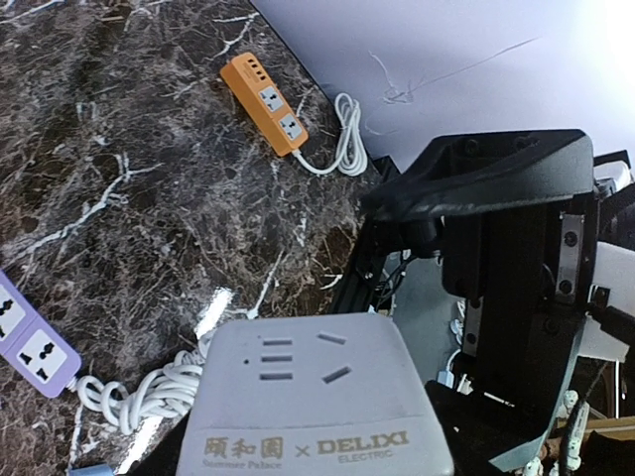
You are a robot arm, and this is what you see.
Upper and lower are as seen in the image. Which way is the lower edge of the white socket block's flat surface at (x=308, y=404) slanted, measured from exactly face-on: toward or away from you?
toward
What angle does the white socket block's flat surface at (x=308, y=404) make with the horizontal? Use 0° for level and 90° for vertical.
65°
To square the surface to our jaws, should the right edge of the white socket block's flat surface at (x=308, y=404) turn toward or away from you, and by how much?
turn it toward me by 1°
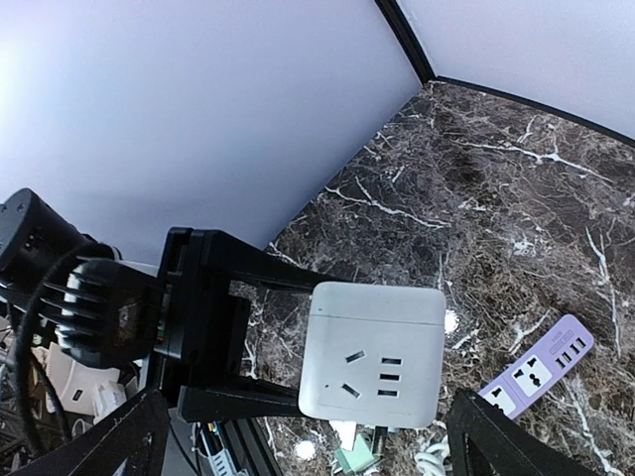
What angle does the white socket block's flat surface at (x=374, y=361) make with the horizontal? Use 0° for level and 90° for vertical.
29°
